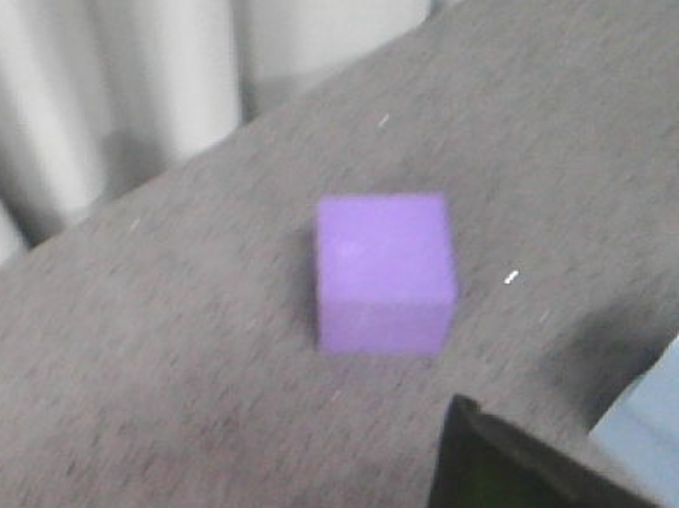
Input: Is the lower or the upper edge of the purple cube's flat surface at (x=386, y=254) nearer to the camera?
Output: Lower.
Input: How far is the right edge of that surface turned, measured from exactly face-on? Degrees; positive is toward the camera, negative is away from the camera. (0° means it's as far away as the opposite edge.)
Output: -6
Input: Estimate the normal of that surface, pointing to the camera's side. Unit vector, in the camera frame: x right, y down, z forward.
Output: [0.05, -0.53, -0.85]
